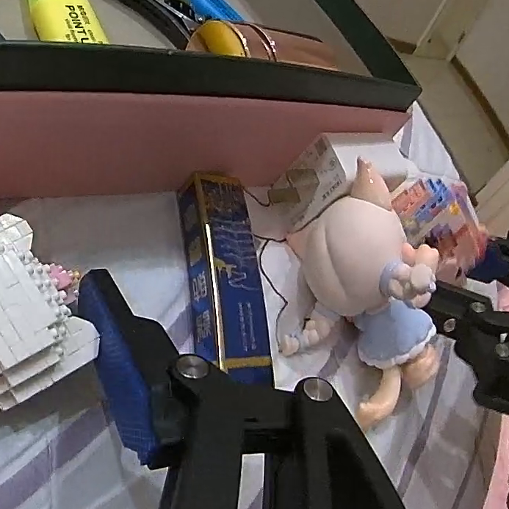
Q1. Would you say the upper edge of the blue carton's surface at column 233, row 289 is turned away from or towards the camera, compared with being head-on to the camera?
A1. Away from the camera.

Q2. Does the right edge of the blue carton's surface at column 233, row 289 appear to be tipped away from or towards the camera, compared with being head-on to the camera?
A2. Away from the camera.

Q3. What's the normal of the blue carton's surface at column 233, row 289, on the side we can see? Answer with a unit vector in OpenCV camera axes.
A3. x=0.57, y=-0.43, z=-0.70

